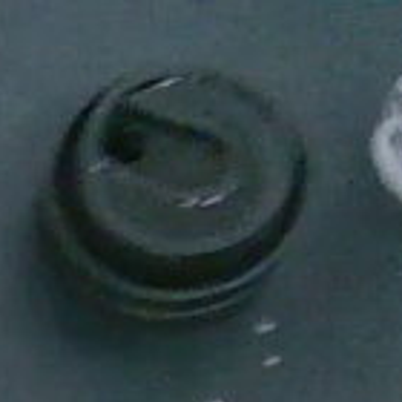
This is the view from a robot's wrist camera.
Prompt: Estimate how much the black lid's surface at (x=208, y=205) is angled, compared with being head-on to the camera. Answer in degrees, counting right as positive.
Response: 17

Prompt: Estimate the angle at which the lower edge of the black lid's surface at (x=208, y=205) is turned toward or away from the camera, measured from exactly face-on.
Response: 32 degrees toward

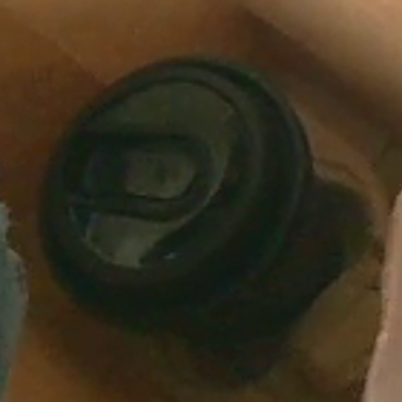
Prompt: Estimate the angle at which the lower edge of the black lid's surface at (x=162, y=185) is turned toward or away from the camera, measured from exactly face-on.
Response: 19 degrees toward

